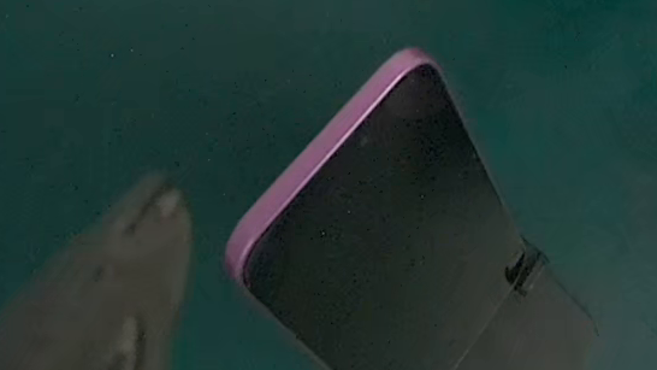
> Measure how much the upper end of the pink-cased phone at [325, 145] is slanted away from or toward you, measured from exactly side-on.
5 deg away
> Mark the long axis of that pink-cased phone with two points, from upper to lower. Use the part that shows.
[418, 43] and [219, 261]
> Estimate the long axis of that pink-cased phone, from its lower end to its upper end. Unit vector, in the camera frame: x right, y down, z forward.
(0.71, -0.70, 0.06)
